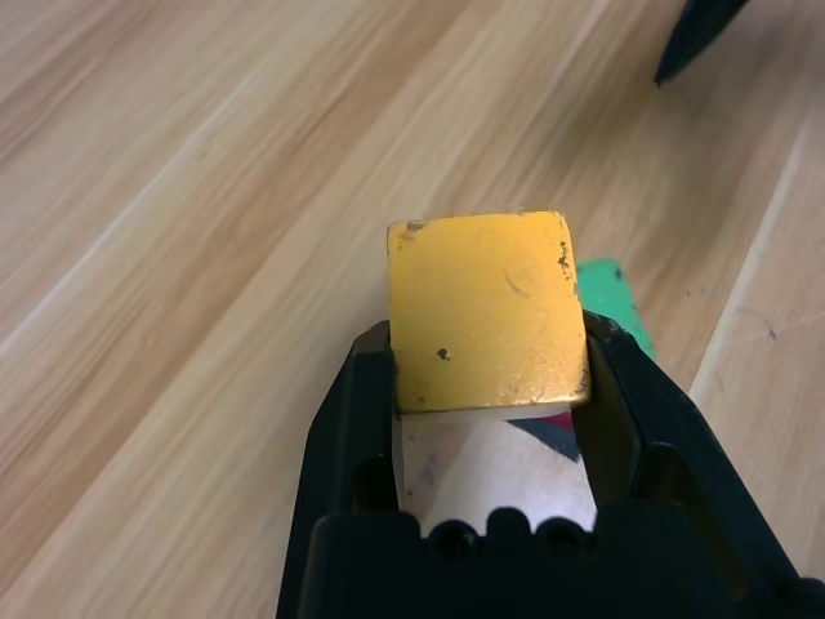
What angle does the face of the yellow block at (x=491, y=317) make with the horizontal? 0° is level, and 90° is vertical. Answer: 6 degrees
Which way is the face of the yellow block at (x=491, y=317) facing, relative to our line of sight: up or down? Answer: up
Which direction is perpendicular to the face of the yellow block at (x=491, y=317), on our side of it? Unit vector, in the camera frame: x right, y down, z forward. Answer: (-0.07, -0.25, -0.97)
